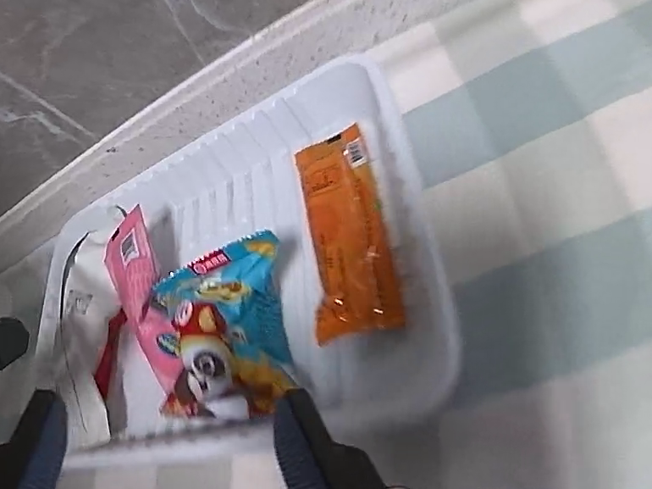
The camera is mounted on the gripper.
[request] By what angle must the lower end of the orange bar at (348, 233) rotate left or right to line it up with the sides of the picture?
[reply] turn it 12° left
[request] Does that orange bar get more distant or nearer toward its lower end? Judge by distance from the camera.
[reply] nearer
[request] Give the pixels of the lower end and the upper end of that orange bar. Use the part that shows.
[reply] (369, 339) and (323, 129)
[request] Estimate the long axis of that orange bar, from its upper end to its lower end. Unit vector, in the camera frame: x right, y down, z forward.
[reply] [0.14, 0.77, -0.62]
